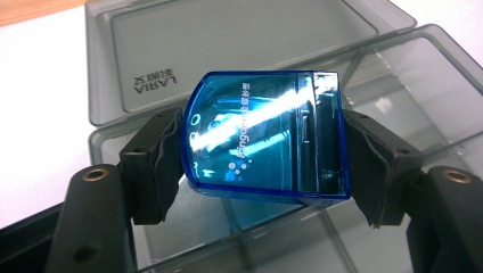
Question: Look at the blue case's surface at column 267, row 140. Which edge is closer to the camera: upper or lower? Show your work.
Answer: Normal (right, down, forward): x=-0.08, y=-0.33, z=-0.94
Result: Lower.

